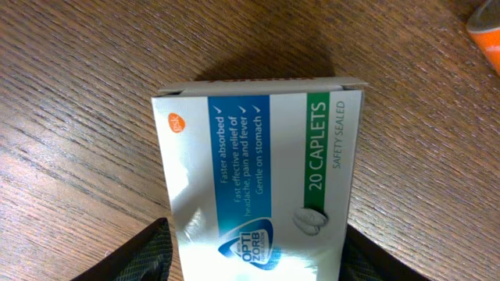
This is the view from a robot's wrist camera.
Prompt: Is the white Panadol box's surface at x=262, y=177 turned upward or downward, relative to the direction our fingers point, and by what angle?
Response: Upward by 6°

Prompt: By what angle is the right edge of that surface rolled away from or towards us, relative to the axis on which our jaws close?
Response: Towards us by 3°

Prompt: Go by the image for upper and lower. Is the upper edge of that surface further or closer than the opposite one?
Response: Closer

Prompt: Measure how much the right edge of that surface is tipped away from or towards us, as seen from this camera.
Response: 0°

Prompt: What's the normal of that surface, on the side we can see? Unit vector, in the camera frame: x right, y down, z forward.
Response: [-0.05, 0.35, -0.94]

